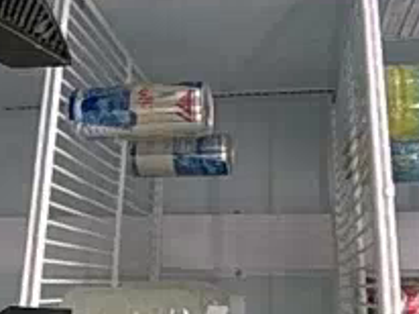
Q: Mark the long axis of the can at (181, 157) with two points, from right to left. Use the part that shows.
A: (232, 154) and (130, 160)
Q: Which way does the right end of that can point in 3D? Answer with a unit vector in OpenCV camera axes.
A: (0.98, -0.07, -0.20)
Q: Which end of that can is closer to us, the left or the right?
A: The right end
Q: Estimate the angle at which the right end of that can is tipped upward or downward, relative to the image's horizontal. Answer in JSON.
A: {"direction": "up", "degrees": 4}
